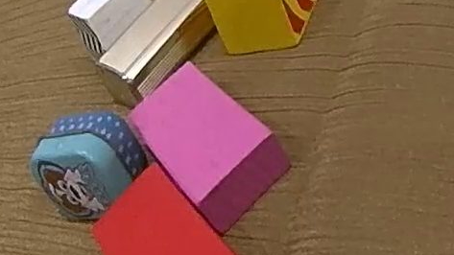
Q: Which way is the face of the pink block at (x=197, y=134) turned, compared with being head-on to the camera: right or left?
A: left
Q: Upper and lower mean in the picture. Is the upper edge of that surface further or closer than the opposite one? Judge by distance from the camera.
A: further
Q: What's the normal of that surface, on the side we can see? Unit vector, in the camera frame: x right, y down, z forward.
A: x=-0.46, y=-0.64, z=-0.62
